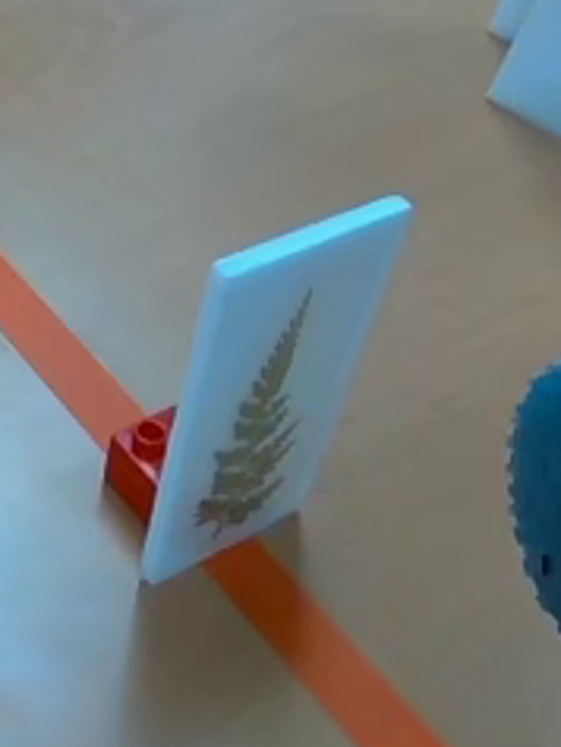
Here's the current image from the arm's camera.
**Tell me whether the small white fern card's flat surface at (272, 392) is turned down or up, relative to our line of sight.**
Down.

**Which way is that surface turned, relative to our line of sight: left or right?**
Right.

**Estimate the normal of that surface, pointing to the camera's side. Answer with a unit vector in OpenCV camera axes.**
x=0.66, y=0.60, z=-0.46

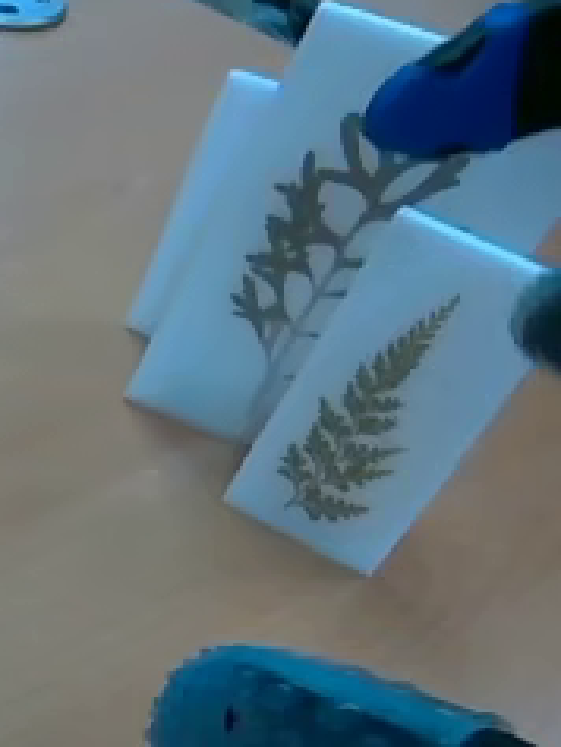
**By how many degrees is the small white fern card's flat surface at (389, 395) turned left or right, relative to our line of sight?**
12 degrees left.

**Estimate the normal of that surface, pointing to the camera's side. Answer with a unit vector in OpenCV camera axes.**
x=-0.26, y=0.34, z=-0.90

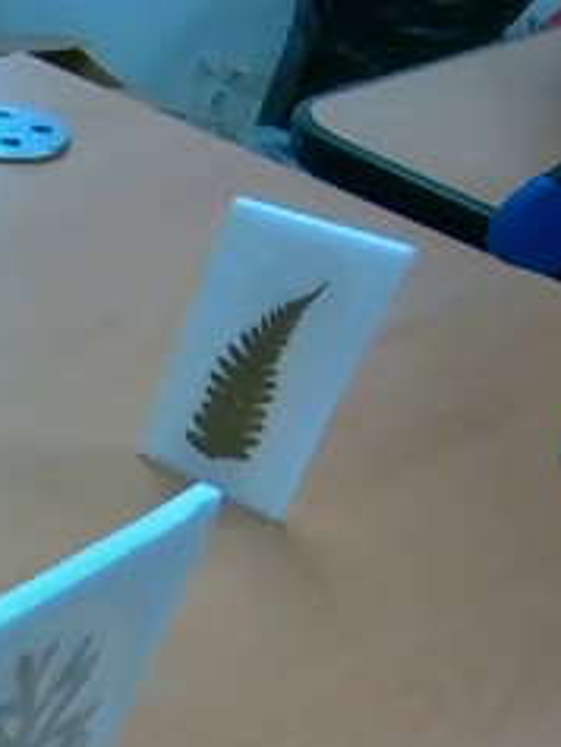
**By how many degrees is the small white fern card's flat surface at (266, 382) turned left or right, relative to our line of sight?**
36 degrees left.

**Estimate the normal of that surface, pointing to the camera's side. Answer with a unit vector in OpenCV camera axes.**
x=-0.57, y=0.25, z=-0.78

